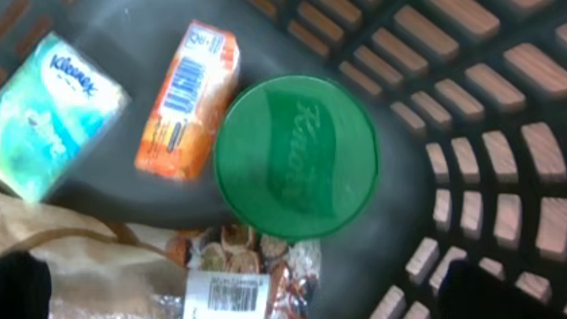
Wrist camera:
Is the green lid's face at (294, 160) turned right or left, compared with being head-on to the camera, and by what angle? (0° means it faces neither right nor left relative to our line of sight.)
5 degrees right
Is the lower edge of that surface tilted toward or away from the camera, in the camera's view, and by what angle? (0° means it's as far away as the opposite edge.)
0 degrees
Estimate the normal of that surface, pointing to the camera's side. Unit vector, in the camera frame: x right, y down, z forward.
[0.06, 0.01, -1.00]
